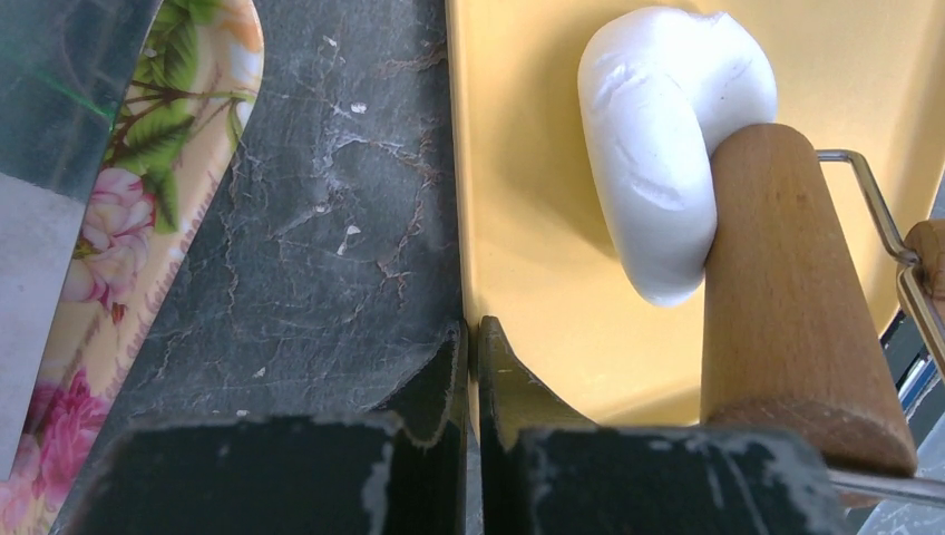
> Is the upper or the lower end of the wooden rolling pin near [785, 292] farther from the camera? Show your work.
Ends: upper [759, 123]; lower [812, 475]
Axis, lower to upper (right, down, forward): x=0.32, y=-0.69, z=0.65
Result: upper
